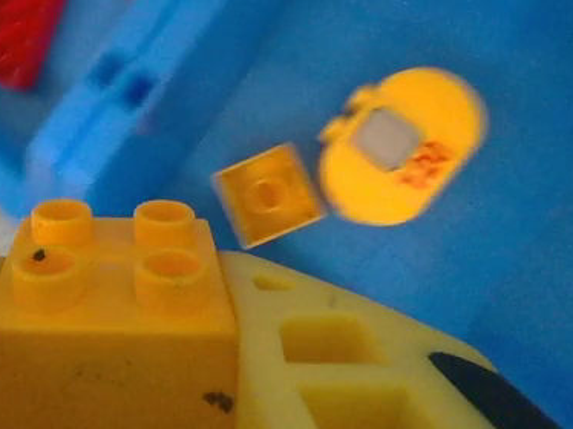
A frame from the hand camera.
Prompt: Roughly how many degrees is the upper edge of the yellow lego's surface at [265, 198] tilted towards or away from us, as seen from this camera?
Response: Towards us by 4°

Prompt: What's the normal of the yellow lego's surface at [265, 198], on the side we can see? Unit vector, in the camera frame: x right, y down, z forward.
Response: (0.03, 0.10, -0.99)

